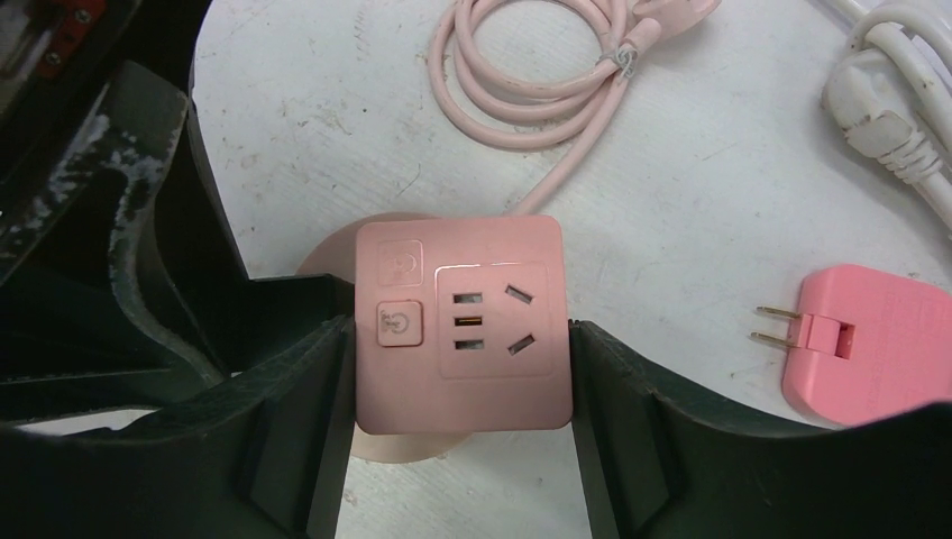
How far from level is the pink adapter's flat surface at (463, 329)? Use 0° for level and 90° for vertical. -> 1°
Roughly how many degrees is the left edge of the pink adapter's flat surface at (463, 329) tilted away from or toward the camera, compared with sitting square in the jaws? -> Away by 4°
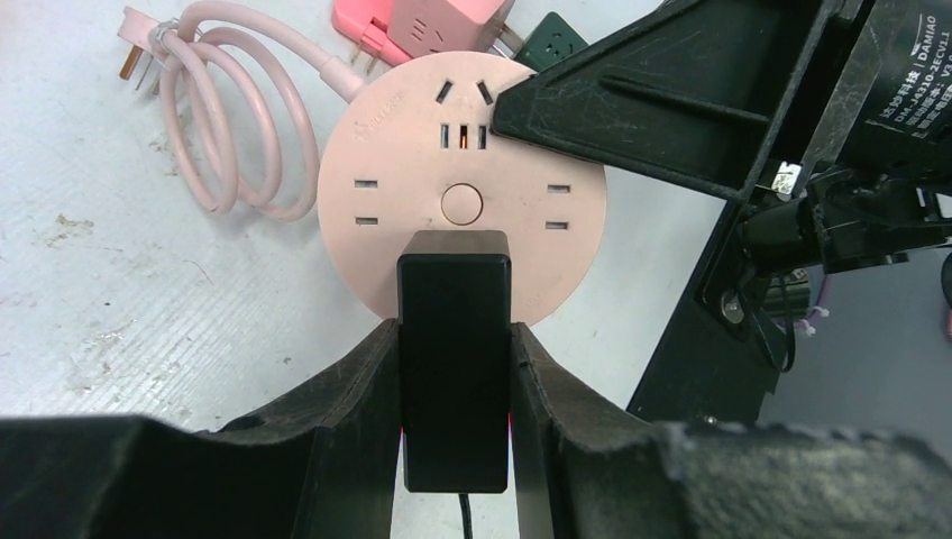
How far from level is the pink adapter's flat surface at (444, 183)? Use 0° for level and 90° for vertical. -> 34°
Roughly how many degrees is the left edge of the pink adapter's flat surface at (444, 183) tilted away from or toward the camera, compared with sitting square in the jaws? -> Away by 1°
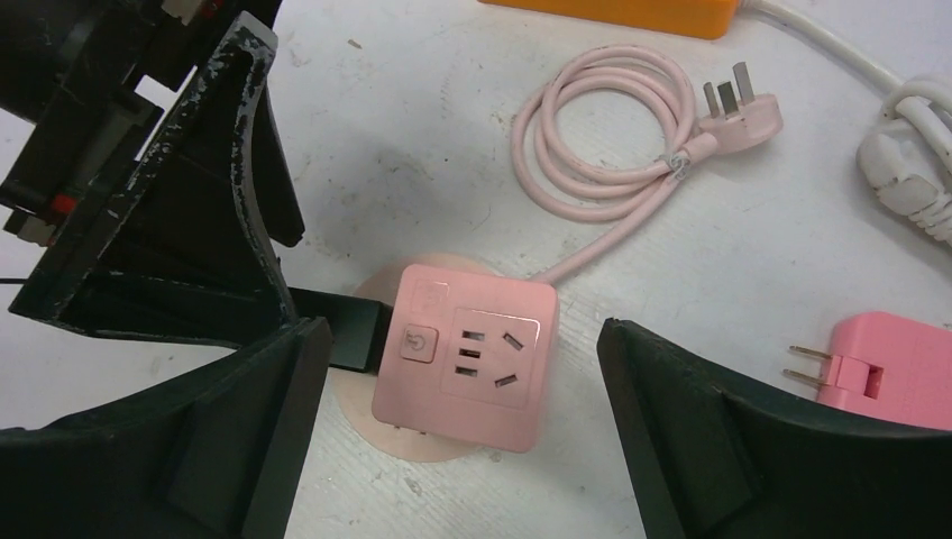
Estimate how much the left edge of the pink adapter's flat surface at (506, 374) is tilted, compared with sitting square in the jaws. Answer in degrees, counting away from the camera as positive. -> 10
